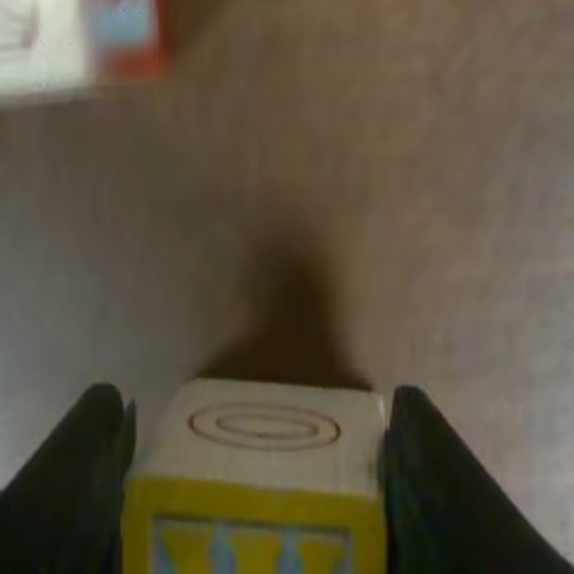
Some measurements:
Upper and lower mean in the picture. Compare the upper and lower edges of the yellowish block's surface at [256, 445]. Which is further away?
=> Upper.
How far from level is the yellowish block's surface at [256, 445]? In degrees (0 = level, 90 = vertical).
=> 82°.
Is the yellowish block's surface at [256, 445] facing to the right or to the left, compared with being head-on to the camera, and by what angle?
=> 3° right.
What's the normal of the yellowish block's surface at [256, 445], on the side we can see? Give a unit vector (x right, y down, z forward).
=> [0.02, -0.99, -0.14]
